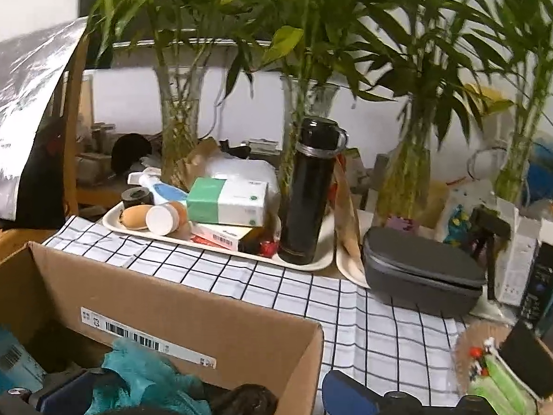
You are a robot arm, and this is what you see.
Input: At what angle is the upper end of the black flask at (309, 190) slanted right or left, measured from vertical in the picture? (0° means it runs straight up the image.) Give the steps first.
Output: Ends: upper (324, 118); lower (292, 263)
Result: right by 12 degrees
